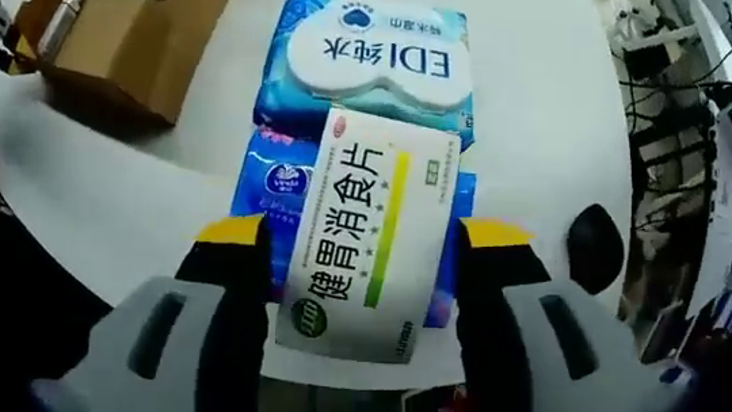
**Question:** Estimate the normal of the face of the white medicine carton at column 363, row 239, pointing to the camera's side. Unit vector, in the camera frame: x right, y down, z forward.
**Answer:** (0.09, 0.01, -1.00)

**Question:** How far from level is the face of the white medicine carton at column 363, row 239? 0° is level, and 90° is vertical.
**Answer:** 1°

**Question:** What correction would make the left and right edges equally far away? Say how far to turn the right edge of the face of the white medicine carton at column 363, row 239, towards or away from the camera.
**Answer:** turn it 5° towards the camera

